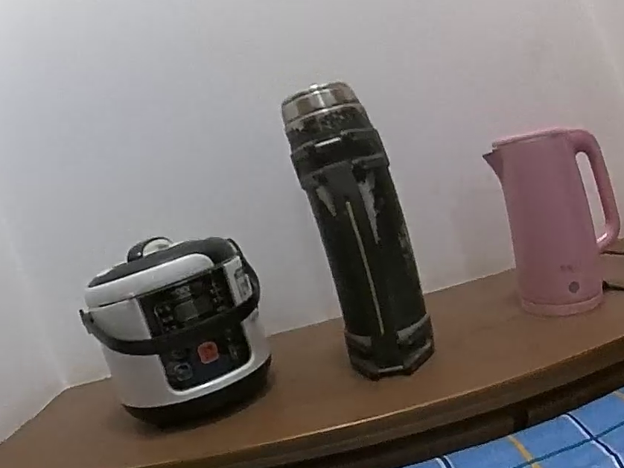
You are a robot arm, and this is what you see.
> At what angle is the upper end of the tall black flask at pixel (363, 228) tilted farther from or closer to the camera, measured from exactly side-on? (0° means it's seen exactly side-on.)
Closer to the camera by 4 deg
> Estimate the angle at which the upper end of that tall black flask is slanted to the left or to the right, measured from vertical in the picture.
To the left by 17 deg
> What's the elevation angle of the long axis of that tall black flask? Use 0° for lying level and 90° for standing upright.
87 deg
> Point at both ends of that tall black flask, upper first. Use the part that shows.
(309, 85) and (398, 376)
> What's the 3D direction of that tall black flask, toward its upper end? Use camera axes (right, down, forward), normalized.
(-0.29, -0.95, -0.05)
